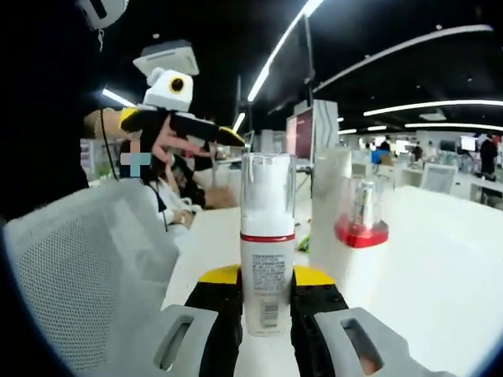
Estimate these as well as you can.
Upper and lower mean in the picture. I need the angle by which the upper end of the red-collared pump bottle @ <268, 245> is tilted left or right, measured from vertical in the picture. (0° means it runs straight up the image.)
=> 2 deg right.
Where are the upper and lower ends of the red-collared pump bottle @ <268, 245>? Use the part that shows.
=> <271, 154> and <265, 335>
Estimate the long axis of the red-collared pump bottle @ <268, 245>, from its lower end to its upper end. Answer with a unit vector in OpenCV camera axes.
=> (0.02, -1.00, -0.03)
